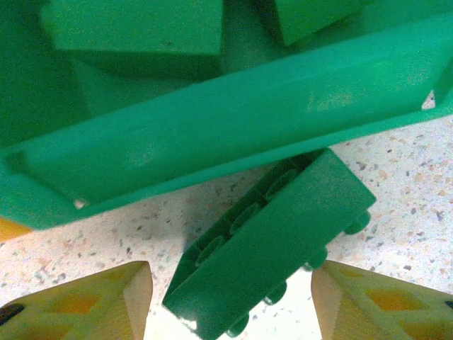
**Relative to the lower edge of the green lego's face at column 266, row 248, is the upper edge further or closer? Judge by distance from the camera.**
closer

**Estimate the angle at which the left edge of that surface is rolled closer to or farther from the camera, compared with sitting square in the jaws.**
3° farther from the camera

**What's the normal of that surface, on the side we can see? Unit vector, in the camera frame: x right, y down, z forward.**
(-0.06, 0.14, -0.99)

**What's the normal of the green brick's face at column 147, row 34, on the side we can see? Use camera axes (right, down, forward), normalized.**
(-0.01, 0.18, -0.98)

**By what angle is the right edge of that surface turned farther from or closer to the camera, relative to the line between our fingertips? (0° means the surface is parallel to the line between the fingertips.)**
0°

